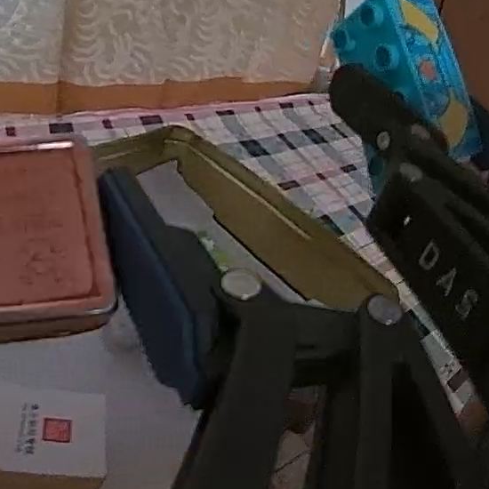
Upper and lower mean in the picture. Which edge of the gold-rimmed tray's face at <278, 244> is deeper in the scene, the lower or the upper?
Lower
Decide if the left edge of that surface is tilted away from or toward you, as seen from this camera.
Away
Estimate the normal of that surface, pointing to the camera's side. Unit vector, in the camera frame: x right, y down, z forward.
(-0.62, 0.37, -0.69)
